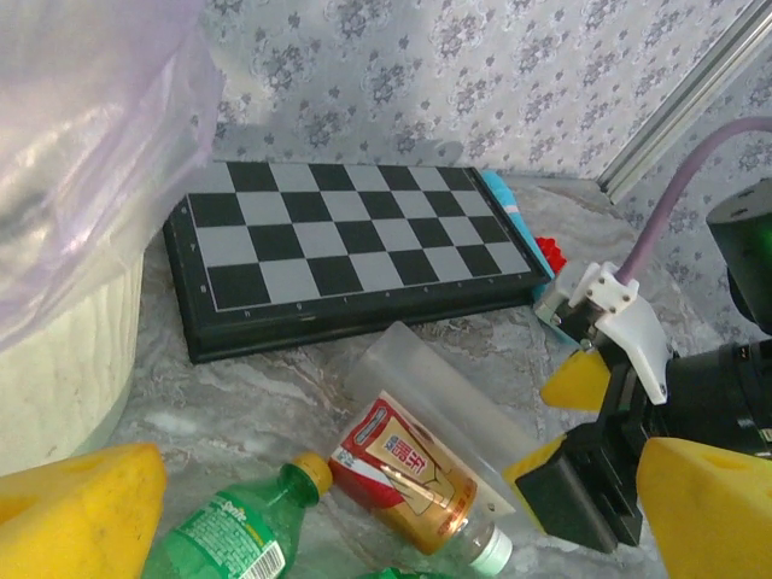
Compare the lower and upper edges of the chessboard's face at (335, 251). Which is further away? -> the upper edge
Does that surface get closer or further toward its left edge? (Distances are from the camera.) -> closer
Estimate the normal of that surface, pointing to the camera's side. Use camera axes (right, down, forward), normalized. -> x=0.35, y=-0.59, z=-0.73
